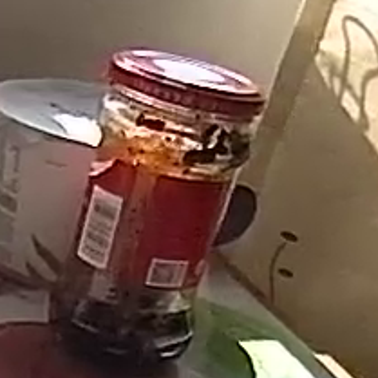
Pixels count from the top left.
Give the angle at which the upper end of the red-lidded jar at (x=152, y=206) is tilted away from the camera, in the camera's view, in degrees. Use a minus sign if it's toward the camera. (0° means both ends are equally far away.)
-17
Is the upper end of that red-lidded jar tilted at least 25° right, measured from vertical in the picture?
no
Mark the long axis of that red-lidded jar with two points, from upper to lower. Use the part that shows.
(x=192, y=56) and (x=113, y=358)
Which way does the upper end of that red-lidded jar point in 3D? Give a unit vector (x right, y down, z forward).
(0.25, -0.93, -0.27)
